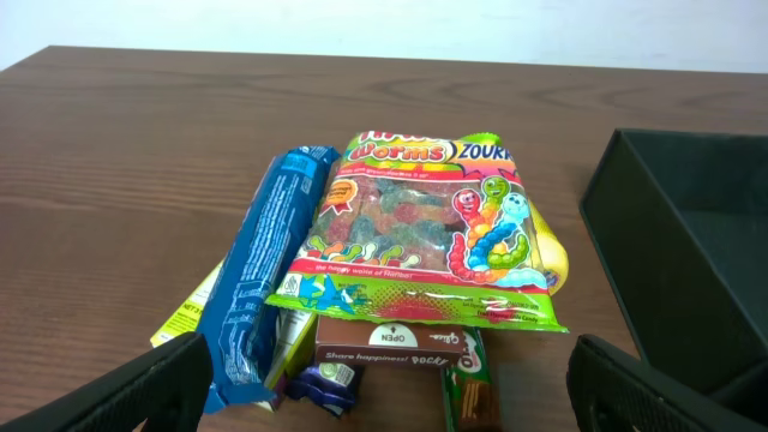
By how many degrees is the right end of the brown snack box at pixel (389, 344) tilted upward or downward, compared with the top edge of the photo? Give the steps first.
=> Ends: right (463, 348); left (315, 341)
Result: Downward by 3 degrees
